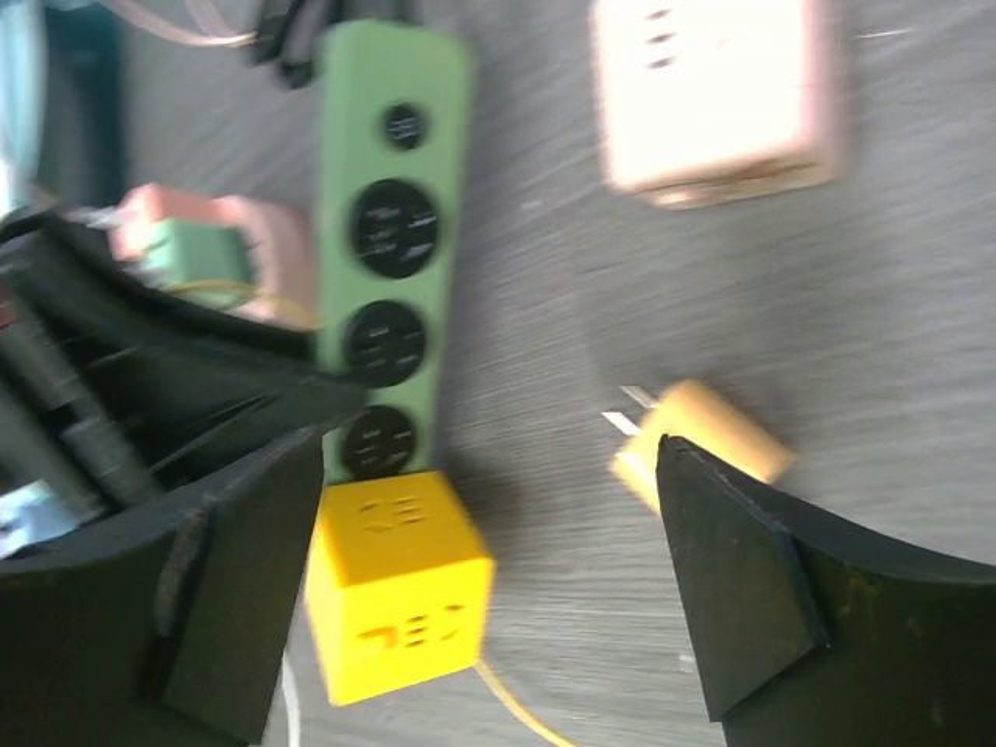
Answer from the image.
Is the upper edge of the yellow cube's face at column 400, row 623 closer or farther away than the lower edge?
Closer.

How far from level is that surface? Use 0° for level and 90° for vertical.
65 degrees.

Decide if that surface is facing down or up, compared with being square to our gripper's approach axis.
Up.

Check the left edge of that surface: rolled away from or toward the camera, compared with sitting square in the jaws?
Toward the camera.

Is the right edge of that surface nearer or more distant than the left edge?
More distant.

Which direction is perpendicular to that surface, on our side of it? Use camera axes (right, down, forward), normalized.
(0.44, 0.36, -0.82)

